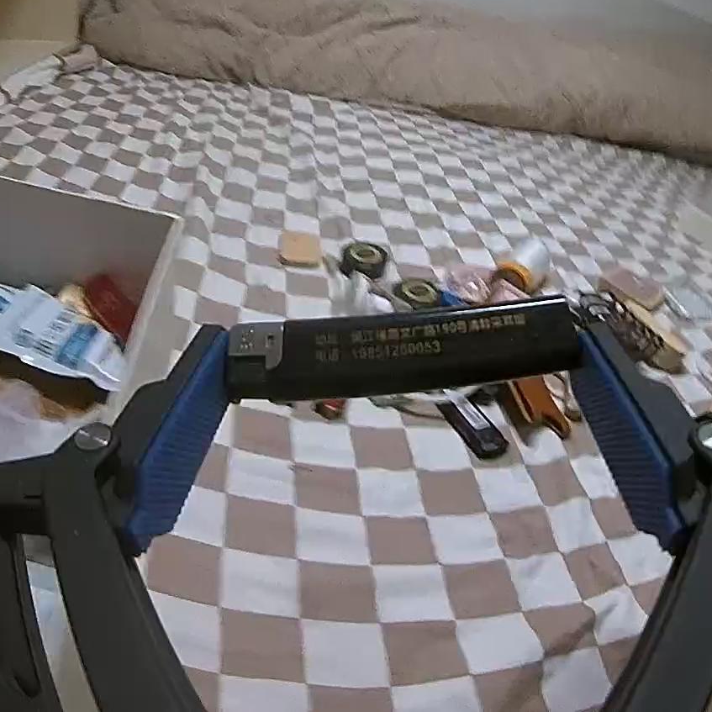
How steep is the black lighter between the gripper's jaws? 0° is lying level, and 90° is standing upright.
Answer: 17 degrees.
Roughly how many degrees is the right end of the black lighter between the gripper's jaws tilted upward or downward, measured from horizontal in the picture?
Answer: Up by 6 degrees.
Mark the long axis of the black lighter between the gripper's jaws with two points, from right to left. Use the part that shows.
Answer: column 578, row 331 and column 224, row 366
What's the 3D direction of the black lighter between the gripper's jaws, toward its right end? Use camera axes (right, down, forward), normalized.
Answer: [0.99, -0.09, -0.09]
